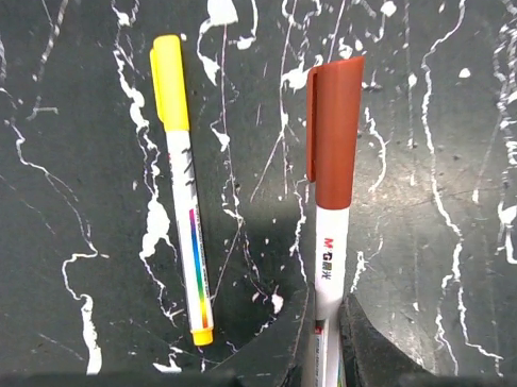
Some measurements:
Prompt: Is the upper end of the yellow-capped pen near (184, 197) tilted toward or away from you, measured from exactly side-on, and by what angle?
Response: Away from me by 5°.

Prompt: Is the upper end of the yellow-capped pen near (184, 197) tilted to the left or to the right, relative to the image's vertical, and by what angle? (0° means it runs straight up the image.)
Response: To the left by 7°.

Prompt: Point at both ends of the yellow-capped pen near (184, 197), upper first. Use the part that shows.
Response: (164, 35) and (204, 345)

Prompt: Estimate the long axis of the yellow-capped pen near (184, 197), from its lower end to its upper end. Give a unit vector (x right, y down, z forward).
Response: x=-0.11, y=-0.99, z=0.07

